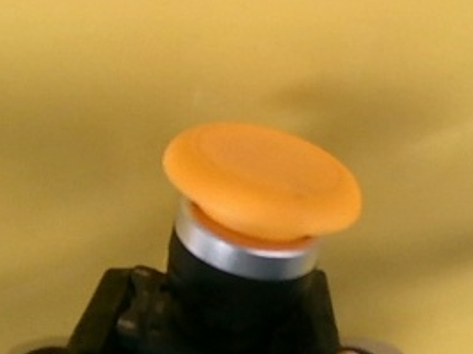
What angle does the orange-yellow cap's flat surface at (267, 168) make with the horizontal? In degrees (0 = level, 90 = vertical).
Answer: 83 deg.
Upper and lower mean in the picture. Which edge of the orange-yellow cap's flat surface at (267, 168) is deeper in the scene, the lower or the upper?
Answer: Upper.
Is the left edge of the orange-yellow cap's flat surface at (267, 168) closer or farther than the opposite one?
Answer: Closer.
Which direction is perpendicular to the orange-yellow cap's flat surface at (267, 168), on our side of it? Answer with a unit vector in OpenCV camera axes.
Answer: [0.20, -0.82, -0.54]
